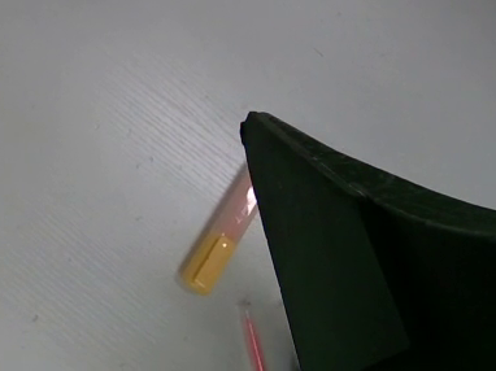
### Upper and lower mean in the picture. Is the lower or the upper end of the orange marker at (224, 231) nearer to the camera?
Lower

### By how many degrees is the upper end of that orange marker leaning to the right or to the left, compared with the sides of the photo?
Right by 28 deg

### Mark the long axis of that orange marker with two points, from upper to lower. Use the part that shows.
(254, 174) and (193, 290)

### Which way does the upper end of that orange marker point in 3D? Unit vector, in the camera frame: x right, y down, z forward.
x=0.45, y=-0.84, z=0.30

